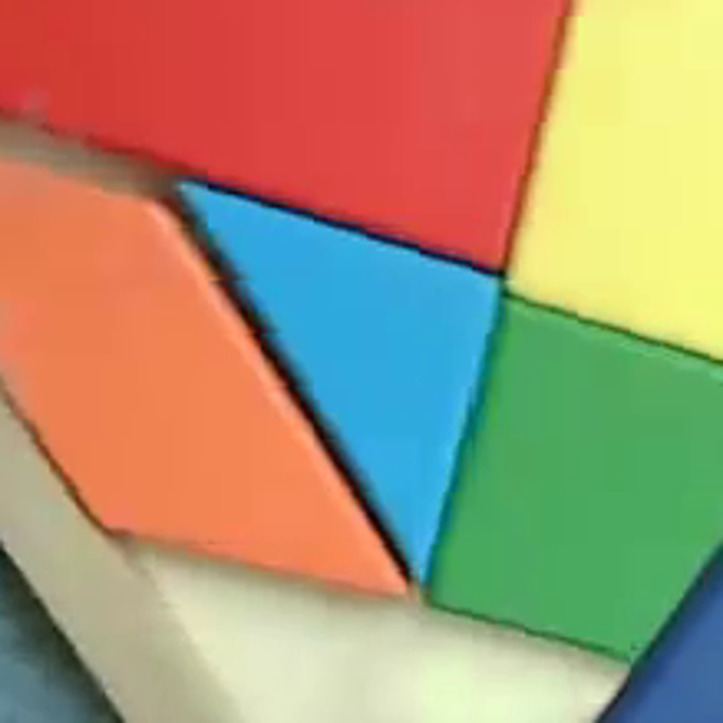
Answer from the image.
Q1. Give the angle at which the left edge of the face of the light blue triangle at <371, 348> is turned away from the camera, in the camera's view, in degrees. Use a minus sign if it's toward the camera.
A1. 4

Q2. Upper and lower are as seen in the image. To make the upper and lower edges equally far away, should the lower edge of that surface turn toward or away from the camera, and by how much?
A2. turn it toward the camera by 3°

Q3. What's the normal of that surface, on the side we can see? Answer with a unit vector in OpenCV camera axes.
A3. x=-0.08, y=0.05, z=-1.00

